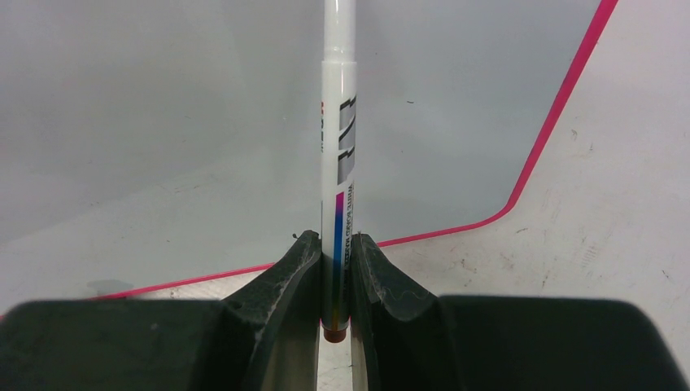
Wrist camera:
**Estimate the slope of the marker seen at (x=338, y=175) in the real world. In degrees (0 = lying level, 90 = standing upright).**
19 deg

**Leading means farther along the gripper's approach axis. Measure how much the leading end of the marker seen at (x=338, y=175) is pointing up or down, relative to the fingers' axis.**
up by 55 deg

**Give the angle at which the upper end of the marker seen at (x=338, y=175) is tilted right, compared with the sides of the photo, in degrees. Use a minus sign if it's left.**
1

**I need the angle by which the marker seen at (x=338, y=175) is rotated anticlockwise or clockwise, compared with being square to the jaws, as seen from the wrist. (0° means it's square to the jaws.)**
clockwise by 1 deg

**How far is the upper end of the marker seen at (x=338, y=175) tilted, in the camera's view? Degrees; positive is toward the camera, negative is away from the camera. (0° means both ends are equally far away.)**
15

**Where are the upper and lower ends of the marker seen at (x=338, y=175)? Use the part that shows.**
(x=341, y=0) and (x=334, y=342)

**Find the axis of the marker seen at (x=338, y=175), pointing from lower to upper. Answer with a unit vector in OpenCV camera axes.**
[0.02, -0.96, -0.26]

